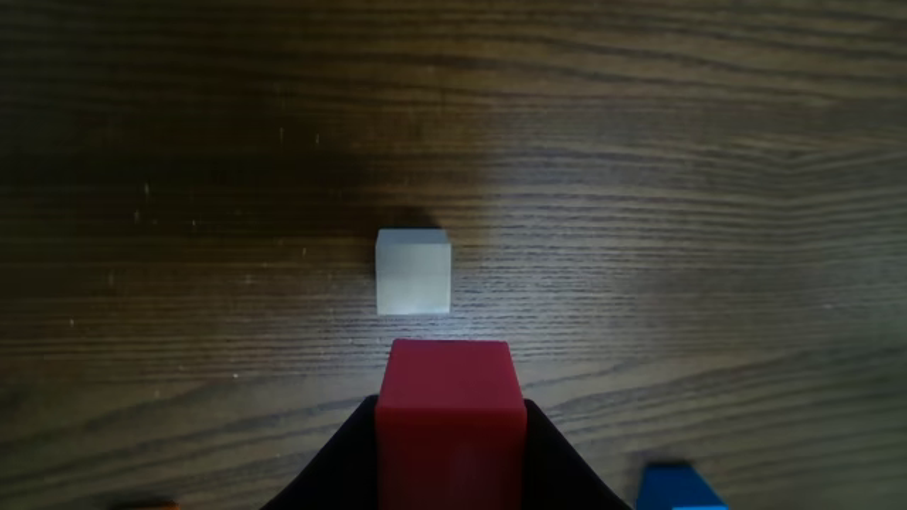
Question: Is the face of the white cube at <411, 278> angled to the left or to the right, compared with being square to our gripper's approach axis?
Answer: Right.

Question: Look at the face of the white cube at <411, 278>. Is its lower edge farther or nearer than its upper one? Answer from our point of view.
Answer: Farther.

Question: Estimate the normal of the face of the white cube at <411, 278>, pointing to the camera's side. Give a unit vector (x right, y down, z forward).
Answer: x=0.12, y=0.27, z=-0.96

